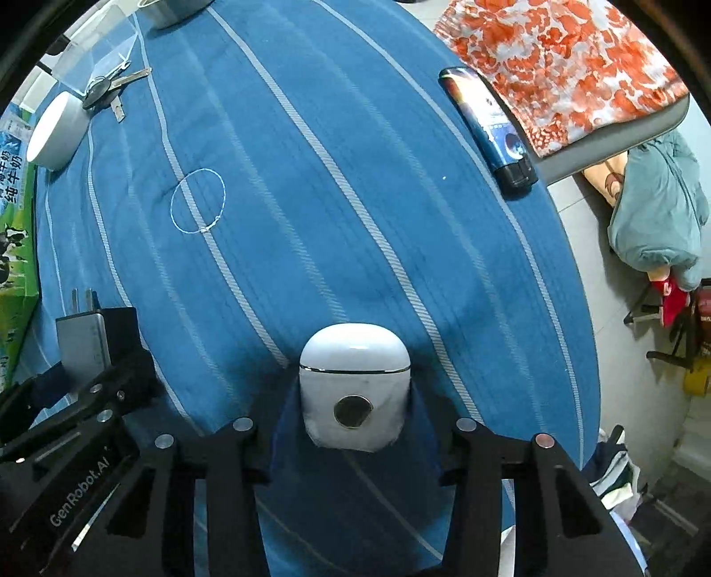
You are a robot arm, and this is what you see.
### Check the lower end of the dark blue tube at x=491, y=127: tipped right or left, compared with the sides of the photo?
right

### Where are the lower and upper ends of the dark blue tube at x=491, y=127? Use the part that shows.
x=523, y=193 and x=451, y=66

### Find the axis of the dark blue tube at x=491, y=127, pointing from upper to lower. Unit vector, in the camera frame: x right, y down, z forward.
x=0.35, y=0.94, z=0.03

